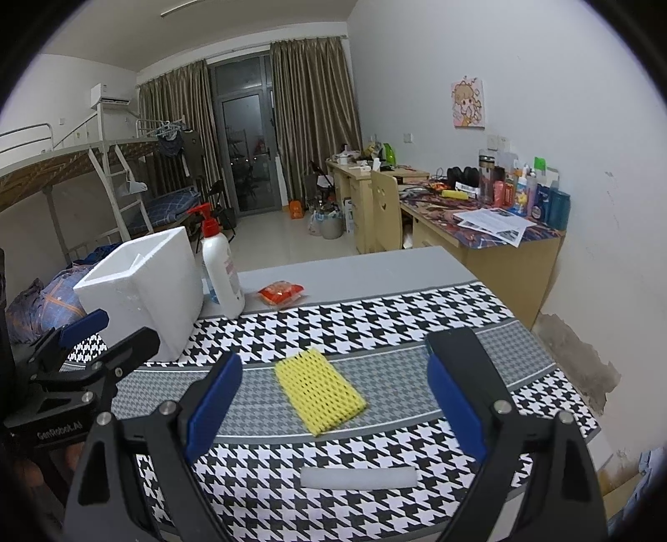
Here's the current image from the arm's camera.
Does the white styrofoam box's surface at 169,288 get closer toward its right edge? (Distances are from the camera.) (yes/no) No.
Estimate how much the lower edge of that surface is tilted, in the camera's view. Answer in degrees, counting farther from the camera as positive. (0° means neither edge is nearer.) -9
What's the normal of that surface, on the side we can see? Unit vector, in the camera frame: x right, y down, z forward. (1.00, -0.09, 0.03)
